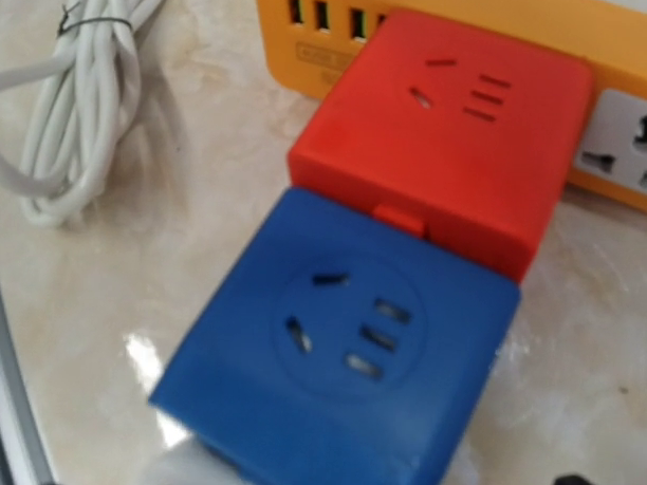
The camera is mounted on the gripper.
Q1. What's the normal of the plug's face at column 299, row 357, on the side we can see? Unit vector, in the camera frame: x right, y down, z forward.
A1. (-0.07, -0.48, -0.87)

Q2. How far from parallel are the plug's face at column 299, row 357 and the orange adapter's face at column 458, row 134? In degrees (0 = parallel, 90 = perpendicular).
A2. 2°.

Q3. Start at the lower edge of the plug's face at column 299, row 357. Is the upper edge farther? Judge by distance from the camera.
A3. Yes.

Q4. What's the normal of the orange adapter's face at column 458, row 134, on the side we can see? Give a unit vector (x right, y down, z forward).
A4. (-0.06, -0.51, -0.86)

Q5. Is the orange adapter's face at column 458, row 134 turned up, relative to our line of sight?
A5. Yes.

